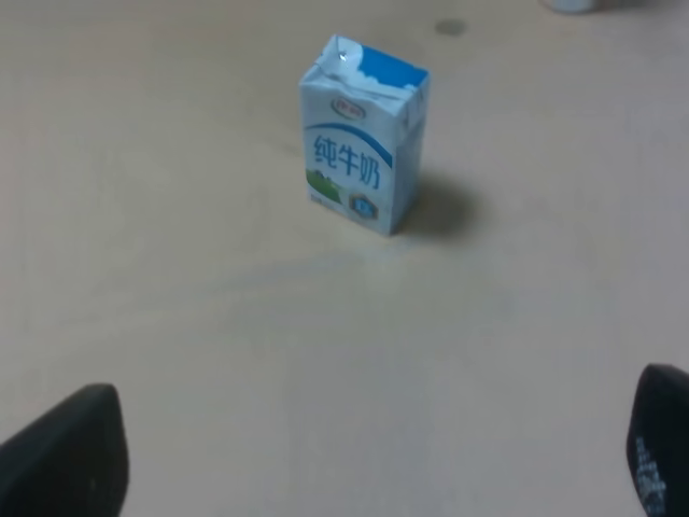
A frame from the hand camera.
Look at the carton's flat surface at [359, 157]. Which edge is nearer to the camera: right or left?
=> Right
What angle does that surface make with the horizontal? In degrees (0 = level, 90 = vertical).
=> 88 deg
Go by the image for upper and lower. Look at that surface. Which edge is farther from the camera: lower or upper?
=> Lower
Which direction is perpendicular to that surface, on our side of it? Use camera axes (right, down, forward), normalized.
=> x=-0.50, y=0.71, z=-0.49
